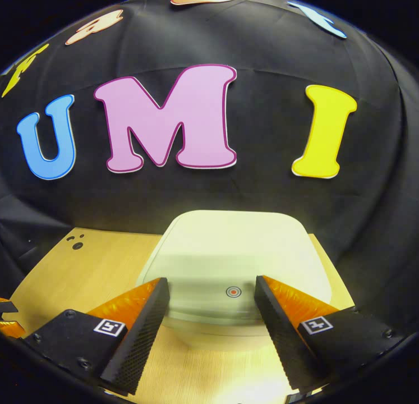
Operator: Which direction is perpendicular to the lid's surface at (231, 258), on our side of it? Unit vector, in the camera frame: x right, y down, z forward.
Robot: [-0.04, -0.88, -0.48]
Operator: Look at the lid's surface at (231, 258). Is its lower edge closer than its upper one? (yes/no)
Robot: yes
